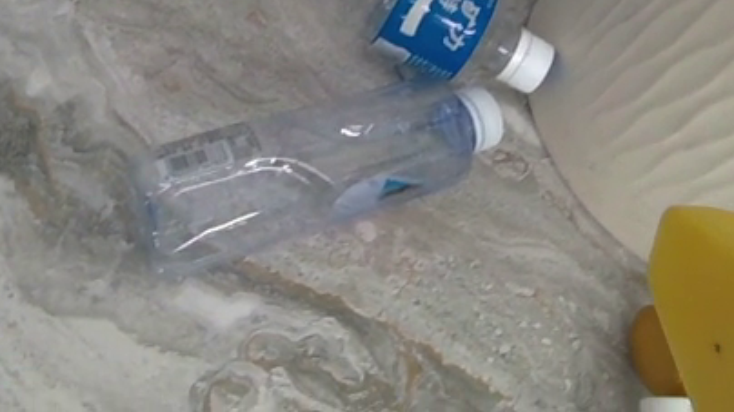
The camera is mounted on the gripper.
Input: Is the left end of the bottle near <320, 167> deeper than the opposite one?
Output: no
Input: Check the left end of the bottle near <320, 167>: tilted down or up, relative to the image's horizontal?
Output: down
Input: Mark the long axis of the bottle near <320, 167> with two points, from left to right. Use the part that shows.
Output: <137, 224> and <500, 110>
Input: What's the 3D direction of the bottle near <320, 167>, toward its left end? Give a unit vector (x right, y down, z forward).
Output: x=-0.86, y=0.30, z=-0.42
